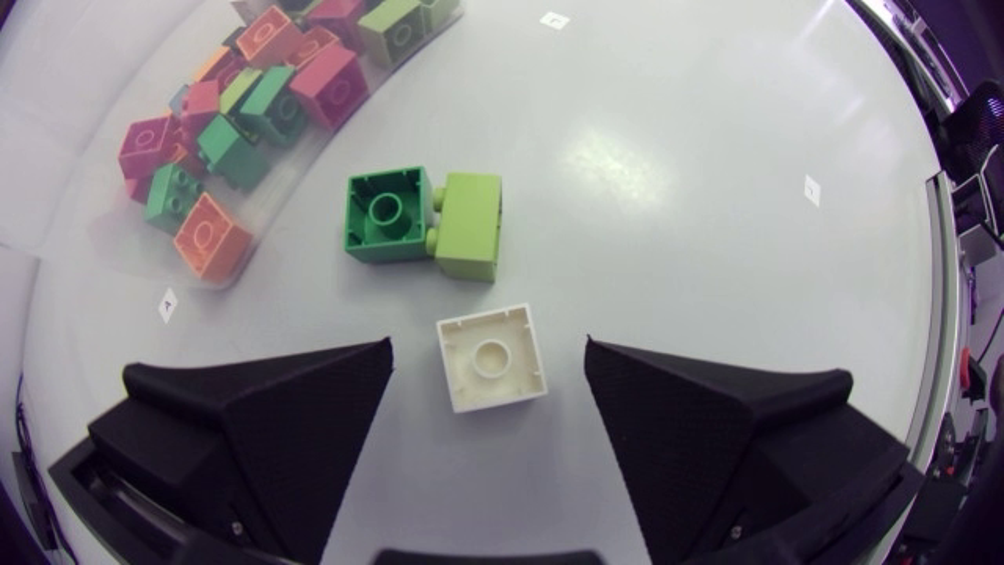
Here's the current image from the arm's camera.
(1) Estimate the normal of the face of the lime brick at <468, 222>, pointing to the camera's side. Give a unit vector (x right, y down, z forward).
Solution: (0.00, -0.20, -0.98)
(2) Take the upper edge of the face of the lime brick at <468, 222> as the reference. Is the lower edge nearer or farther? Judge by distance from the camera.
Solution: nearer
